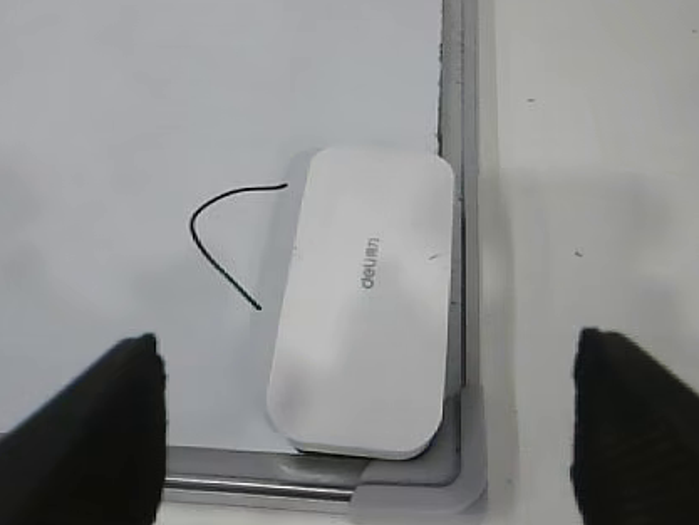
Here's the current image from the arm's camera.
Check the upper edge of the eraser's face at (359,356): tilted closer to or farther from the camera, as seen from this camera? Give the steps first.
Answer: Normal (right, down, forward): x=-0.03, y=-0.43, z=-0.90
Result: Farther from the camera.
